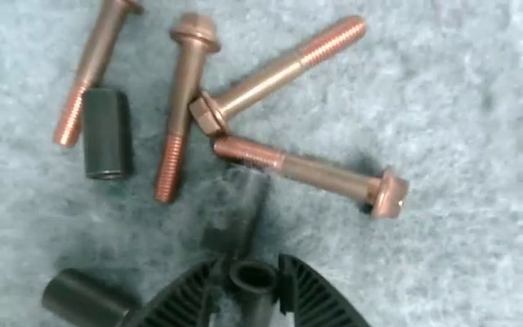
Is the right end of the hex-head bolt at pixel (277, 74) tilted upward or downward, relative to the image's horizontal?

Up.

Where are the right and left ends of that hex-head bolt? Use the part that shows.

(364, 20) and (198, 124)

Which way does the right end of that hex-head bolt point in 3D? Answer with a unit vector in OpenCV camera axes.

(0.85, -0.53, 0.05)

